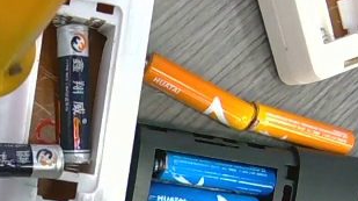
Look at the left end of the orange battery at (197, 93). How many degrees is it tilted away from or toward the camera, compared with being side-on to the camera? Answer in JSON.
{"direction": "toward", "degrees": 23}

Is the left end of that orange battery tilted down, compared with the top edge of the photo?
nope

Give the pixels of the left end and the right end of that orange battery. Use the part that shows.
(144, 64) and (251, 123)

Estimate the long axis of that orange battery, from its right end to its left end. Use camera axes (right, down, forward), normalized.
(-0.82, -0.46, -0.36)

